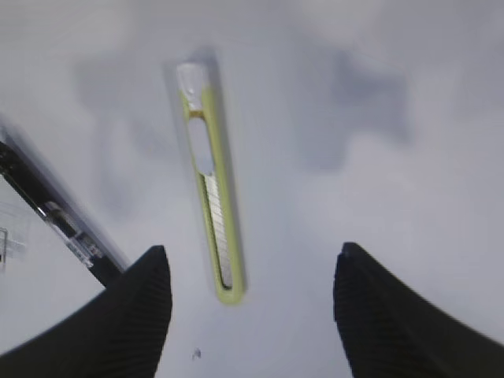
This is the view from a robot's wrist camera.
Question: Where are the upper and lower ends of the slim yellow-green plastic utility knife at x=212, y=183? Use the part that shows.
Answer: x=191, y=62 and x=233, y=304

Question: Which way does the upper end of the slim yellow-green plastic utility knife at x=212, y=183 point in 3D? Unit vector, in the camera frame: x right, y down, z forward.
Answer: (-0.13, -0.92, -0.36)

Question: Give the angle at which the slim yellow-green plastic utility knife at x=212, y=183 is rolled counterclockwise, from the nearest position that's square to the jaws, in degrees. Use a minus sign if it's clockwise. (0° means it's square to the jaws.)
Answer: 8

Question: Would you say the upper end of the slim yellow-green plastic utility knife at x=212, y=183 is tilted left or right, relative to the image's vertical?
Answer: left

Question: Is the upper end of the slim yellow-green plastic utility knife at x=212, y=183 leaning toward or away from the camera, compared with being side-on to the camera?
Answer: toward the camera

